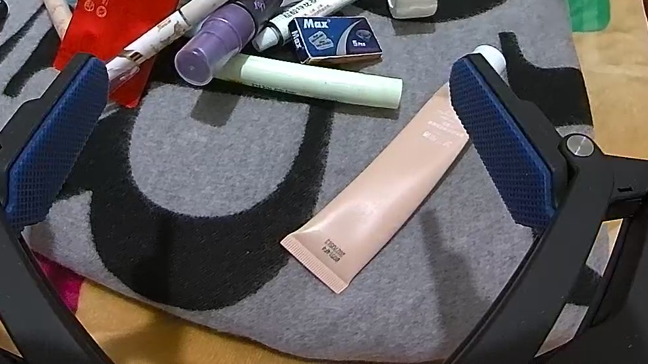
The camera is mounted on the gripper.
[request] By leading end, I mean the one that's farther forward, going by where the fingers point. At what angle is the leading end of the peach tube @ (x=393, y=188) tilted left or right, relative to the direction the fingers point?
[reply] right by 49°
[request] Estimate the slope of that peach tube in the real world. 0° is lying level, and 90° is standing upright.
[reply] 3°
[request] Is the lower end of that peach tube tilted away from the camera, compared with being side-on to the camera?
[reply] no
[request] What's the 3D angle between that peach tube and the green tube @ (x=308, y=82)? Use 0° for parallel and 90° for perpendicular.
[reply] 58°
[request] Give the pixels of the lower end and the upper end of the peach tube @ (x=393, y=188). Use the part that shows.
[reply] (x=310, y=272) and (x=465, y=95)
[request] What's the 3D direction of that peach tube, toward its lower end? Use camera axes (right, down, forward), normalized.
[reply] [-0.67, 0.68, -0.28]
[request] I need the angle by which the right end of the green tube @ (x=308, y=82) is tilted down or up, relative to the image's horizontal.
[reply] down by 10°
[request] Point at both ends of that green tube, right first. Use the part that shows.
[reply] (x=401, y=96) and (x=216, y=62)
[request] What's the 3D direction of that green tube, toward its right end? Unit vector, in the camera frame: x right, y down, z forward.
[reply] [0.98, 0.20, 0.02]
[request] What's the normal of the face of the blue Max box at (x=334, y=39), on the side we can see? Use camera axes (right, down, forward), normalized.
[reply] [0.41, -0.32, -0.85]
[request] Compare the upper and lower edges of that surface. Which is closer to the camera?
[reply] the lower edge
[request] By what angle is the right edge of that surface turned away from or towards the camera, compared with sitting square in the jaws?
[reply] away from the camera by 19°
